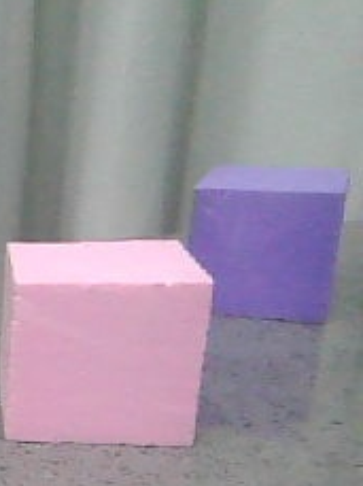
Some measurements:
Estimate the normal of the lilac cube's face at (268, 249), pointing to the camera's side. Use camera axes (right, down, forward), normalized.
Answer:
(-0.16, 0.22, -0.96)
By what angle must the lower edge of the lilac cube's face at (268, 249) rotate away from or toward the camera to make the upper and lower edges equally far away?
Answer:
turn it toward the camera by 13°
